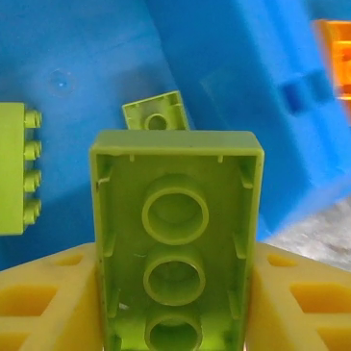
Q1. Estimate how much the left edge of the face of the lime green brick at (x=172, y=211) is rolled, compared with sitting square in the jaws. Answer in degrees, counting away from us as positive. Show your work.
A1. Normal (right, down, forward): x=-0.01, y=0.37, z=-0.93
Line between the fingertips: x=1.00, y=0.00, z=0.00
Result: 1

